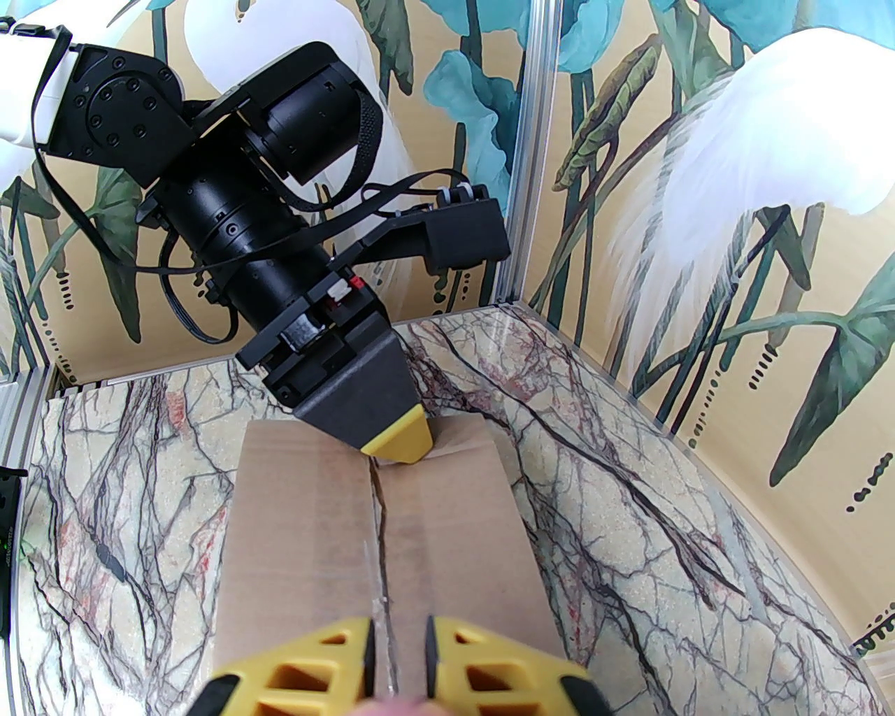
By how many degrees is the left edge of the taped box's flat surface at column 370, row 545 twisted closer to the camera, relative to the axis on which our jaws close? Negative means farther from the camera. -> 4
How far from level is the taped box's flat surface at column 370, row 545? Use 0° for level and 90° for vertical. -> 0 deg
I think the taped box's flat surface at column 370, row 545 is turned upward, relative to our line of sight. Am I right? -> Yes
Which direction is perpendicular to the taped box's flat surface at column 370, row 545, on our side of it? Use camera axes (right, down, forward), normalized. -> x=0.12, y=-0.82, z=-0.57
